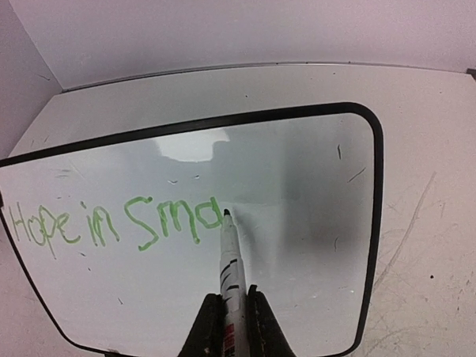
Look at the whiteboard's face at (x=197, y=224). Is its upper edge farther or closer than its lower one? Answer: closer
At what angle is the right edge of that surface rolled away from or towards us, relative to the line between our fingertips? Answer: towards by 5°
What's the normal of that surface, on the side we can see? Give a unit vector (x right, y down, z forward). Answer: x=-0.07, y=0.31, z=-0.95
